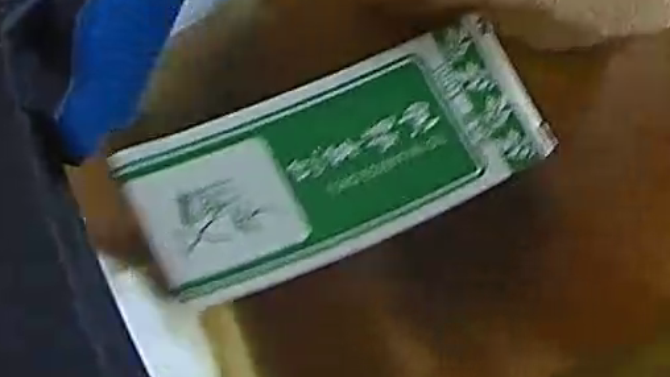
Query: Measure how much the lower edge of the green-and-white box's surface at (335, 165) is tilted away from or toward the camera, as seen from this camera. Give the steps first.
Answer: Normal (right, down, forward): [0.04, 0.04, -1.00]
Result: Away by 1 degree
